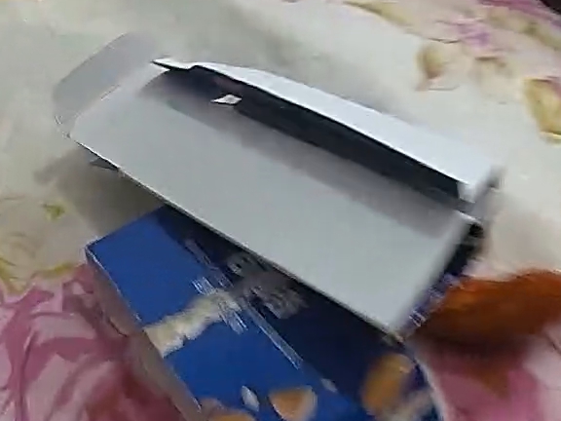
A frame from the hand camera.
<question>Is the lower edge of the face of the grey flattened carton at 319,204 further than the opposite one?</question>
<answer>No</answer>
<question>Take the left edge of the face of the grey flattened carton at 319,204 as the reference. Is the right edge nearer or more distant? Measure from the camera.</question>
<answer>Nearer</answer>
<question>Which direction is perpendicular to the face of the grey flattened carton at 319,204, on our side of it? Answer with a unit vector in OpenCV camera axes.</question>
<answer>(-0.27, -0.61, -0.74)</answer>
